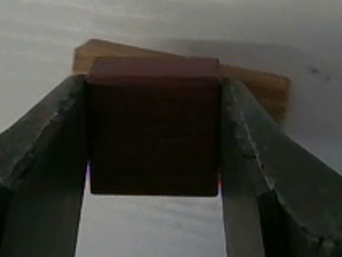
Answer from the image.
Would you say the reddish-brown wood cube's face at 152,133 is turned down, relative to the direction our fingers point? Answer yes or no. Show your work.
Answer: Normal (right, down, forward): (0.00, 0.38, -0.92)
Fingers: (0.01, -0.87, 0.50)
Result: No.
